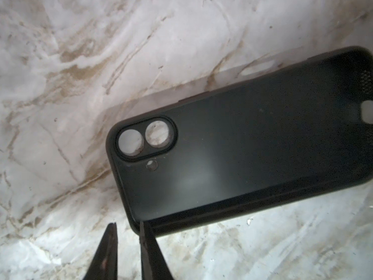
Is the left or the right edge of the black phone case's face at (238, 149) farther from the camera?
right
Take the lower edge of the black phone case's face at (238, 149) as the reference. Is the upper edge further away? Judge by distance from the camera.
no
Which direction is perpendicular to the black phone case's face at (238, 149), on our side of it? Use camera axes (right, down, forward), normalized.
x=0.25, y=0.15, z=-0.96
